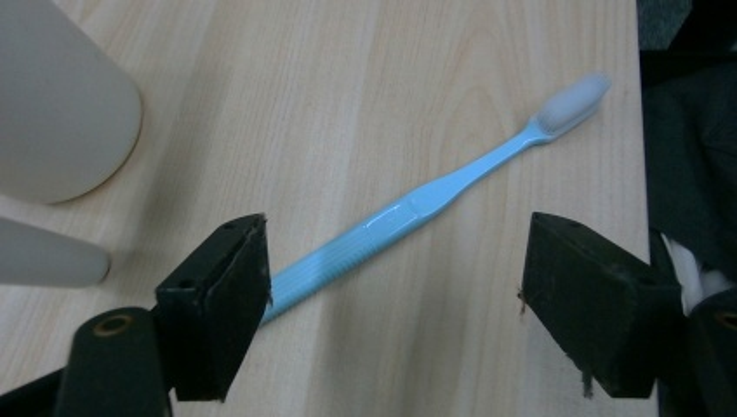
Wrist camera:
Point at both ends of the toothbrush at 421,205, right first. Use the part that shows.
613,86 and 252,309
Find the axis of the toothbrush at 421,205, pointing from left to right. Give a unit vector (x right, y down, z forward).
x=0.85, y=-0.52, z=0.08
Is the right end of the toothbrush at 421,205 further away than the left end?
yes
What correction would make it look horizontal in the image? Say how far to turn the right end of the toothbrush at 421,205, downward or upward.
turn it downward by 32 deg
